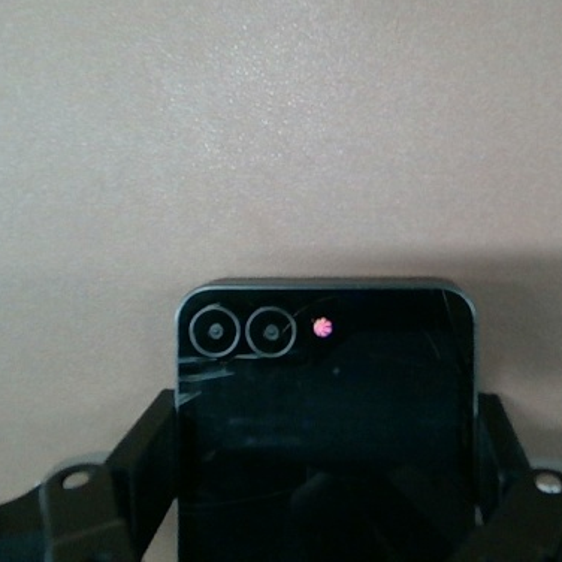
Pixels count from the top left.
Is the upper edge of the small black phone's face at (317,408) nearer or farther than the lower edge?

nearer

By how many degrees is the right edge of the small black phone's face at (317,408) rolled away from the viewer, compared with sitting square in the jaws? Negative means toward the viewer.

-1

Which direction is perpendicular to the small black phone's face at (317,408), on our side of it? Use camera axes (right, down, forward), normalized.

(-0.17, 0.09, -0.98)

